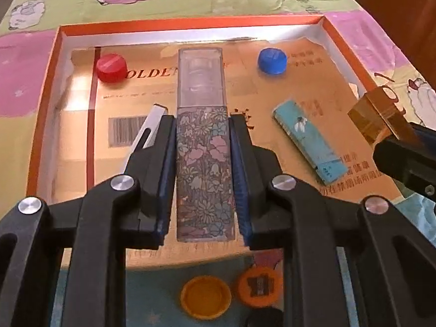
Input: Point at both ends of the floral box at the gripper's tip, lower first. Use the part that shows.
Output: <205, 242> and <202, 47>
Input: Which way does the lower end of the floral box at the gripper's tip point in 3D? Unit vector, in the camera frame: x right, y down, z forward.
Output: x=0.03, y=0.98, z=-0.19
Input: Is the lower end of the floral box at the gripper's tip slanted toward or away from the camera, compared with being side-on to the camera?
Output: toward
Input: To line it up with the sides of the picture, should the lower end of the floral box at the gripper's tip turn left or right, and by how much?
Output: turn it 1 degree left
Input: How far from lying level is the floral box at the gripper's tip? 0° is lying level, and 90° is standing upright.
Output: 18 degrees
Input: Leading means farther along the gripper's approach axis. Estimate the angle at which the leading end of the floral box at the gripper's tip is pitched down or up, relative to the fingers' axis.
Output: 42 degrees up
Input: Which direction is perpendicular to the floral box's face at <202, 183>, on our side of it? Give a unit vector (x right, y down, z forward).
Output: x=-0.04, y=-0.12, z=-0.99
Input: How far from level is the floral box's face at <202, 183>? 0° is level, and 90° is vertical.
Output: 24 degrees
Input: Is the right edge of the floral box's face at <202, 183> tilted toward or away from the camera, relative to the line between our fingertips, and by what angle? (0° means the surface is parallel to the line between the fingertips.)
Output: 6 degrees toward
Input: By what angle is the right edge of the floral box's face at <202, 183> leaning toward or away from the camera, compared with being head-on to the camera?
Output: 5 degrees toward
